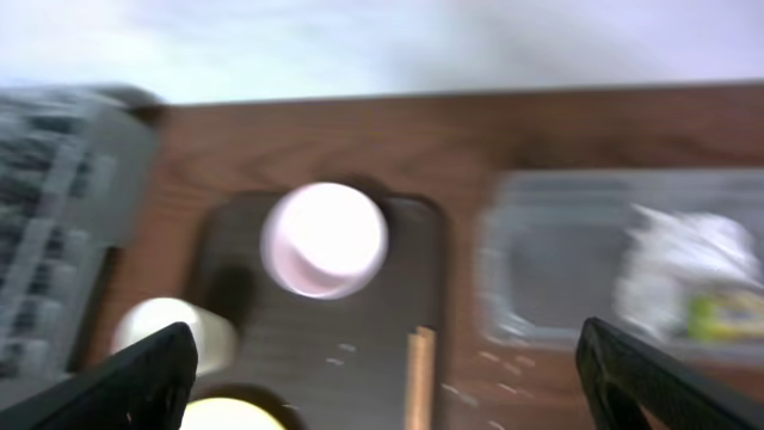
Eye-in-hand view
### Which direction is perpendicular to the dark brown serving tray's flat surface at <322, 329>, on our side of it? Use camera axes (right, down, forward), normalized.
(-0.17, -0.33, -0.93)

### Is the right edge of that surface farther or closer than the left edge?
closer

